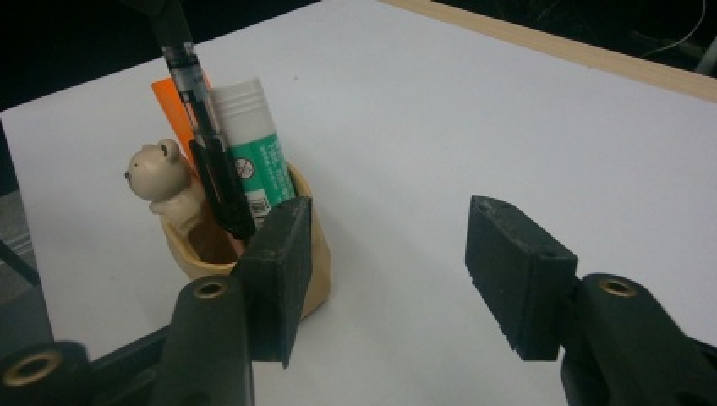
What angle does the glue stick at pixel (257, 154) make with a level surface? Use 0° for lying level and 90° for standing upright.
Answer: 60 degrees.
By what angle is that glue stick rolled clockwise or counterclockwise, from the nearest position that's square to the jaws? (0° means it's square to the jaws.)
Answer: 14 degrees counterclockwise.
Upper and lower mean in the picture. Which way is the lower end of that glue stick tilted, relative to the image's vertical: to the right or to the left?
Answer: To the right.
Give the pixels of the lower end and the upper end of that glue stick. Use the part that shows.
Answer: (278, 220) and (234, 83)
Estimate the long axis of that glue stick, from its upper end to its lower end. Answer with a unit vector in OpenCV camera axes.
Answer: (0.23, 0.93, 0.29)
